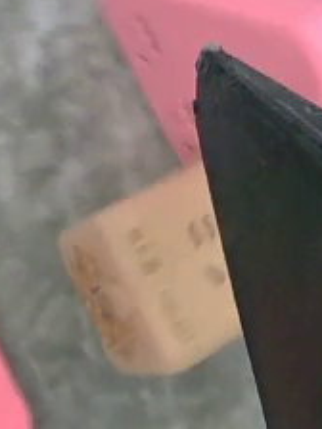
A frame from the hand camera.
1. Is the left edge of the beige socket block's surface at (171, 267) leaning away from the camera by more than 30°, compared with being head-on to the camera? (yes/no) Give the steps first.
Normal (right, down, forward): x=0.33, y=-0.19, z=-0.93
Result: No
